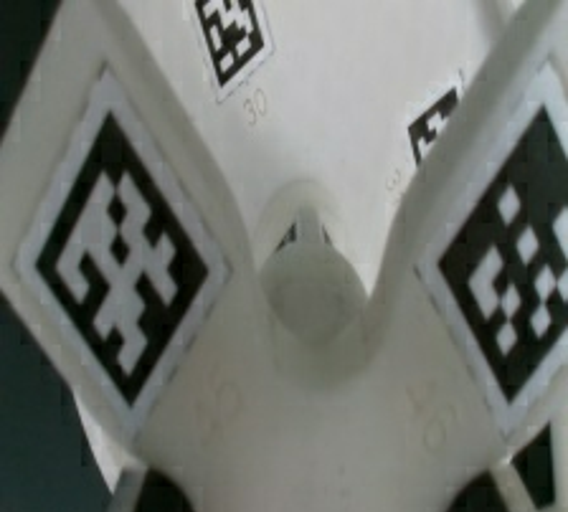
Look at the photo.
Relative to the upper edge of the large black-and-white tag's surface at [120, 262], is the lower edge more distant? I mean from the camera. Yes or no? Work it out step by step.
Normal (right, down, forward): x=0.01, y=0.35, z=-0.94
Result: yes

